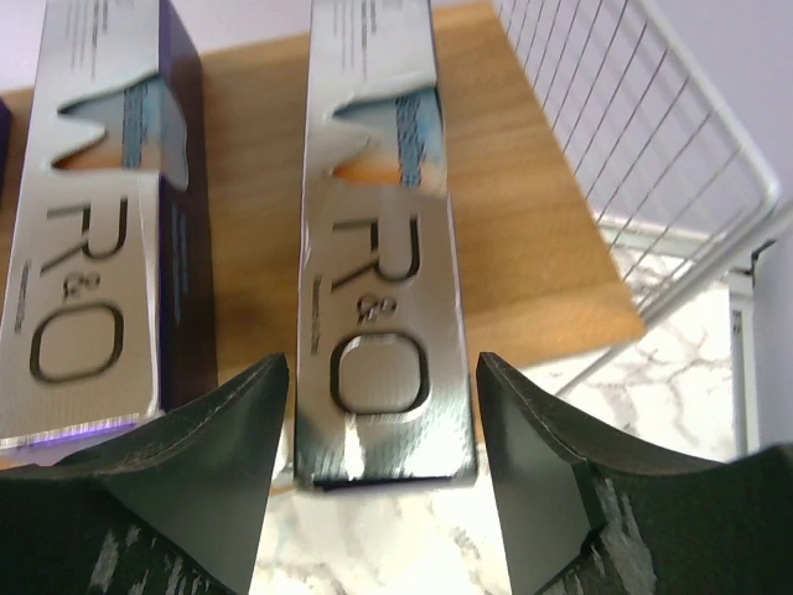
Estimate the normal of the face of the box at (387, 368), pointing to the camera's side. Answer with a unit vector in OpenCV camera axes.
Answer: [-0.02, -0.27, -0.96]
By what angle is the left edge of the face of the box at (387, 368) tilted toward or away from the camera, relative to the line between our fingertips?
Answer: 1° away from the camera
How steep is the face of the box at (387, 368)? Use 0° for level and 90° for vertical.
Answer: 9°
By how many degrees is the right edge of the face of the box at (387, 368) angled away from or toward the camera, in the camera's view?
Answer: 2° toward the camera
